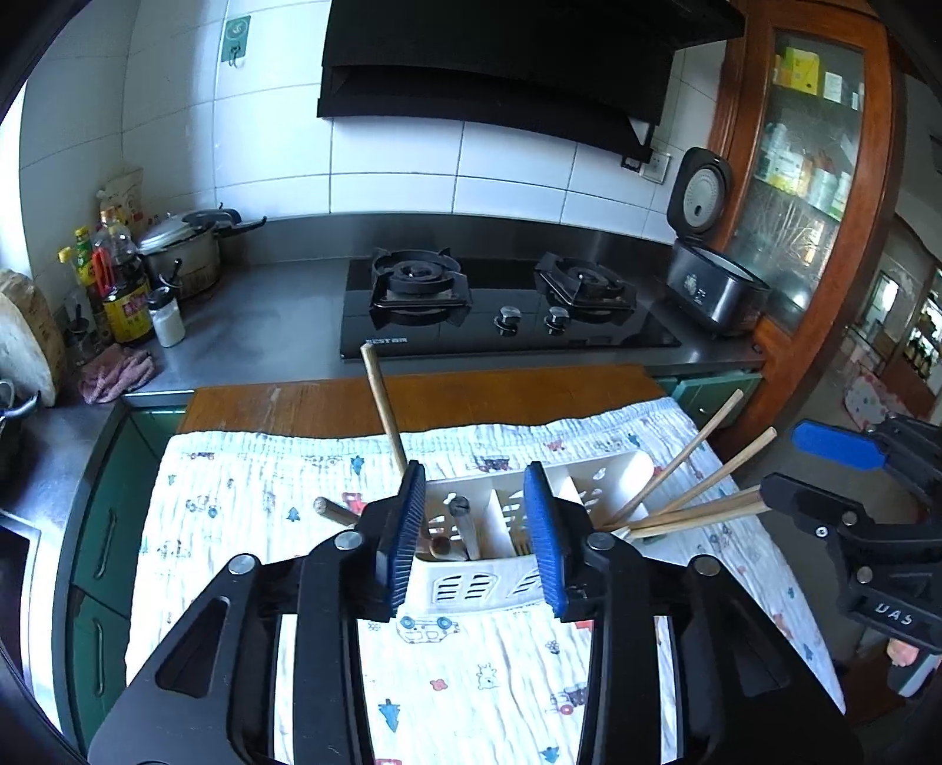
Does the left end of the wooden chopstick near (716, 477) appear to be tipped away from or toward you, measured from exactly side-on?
away

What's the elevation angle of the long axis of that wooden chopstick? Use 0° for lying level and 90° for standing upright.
73°

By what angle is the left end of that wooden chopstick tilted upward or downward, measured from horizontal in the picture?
36° down

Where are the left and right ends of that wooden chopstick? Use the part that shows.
(652, 518) and (775, 430)

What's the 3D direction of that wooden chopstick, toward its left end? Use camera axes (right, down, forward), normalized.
(-0.38, 0.64, 0.67)

